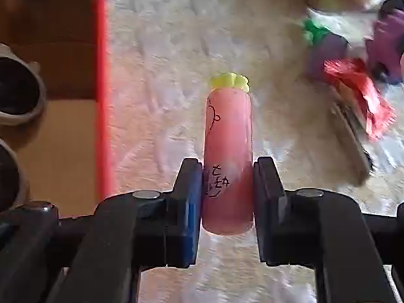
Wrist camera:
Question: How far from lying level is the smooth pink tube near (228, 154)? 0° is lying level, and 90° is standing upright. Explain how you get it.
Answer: Ends: lower (228, 235); upper (228, 73)
Axis, upper to lower (right, down, forward): x=-0.03, y=0.78, z=-0.62
Up: x=0.10, y=-0.56, z=-0.82
Result: 4 deg

